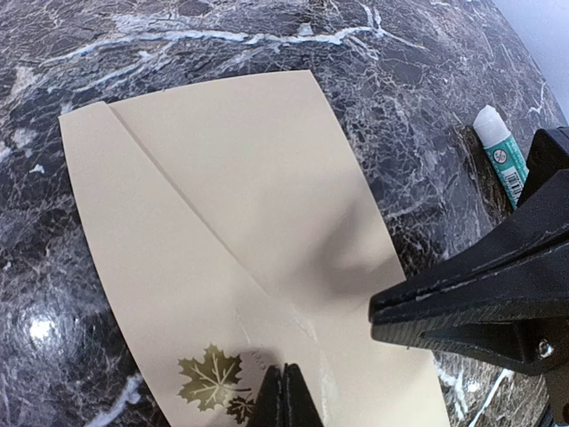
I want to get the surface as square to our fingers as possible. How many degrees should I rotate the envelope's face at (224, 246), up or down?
Turn it down by 38 deg.
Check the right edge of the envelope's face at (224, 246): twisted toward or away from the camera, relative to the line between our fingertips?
Away from the camera.
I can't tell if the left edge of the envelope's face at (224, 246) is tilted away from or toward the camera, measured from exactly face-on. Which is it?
Toward the camera.
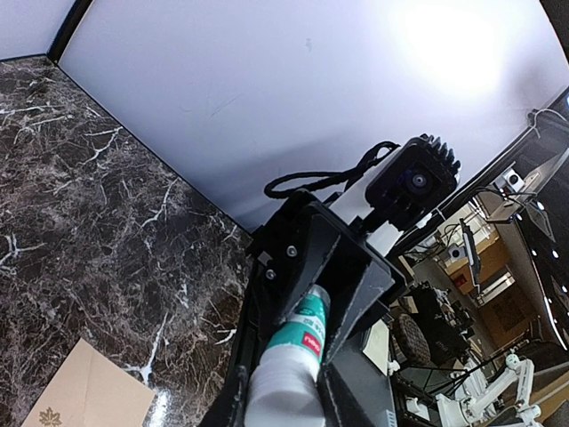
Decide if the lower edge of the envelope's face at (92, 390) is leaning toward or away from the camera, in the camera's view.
Toward the camera.
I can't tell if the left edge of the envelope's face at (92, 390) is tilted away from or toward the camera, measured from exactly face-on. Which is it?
Toward the camera.
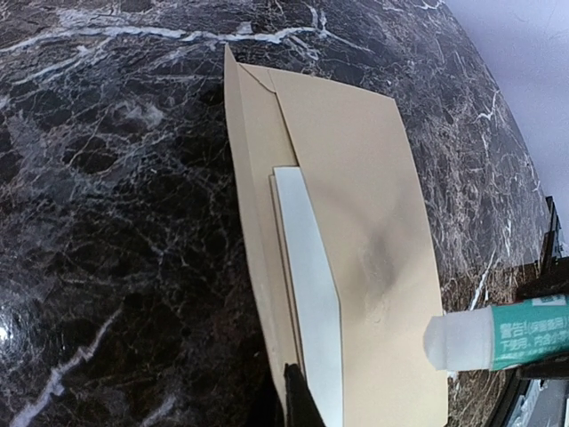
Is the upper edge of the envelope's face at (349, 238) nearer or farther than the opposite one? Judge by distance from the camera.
Farther.
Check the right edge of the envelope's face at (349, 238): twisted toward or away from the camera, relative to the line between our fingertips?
Away from the camera.
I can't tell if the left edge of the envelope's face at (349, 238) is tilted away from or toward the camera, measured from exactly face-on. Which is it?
Toward the camera.
